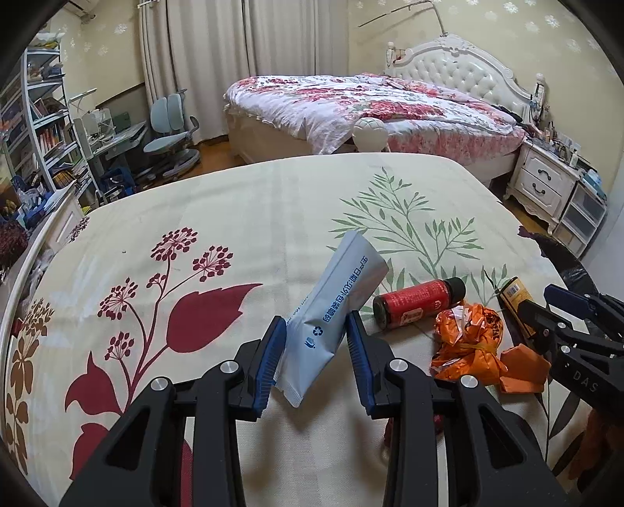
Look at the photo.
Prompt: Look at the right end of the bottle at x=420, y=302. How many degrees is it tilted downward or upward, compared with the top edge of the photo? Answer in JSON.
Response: {"direction": "up", "degrees": 18}

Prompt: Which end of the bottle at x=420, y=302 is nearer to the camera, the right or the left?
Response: the left end

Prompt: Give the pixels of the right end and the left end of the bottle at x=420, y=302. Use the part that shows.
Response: x=465, y=287 and x=374, y=316

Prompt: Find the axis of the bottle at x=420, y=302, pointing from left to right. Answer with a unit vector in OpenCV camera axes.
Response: (0.97, -0.18, 0.14)

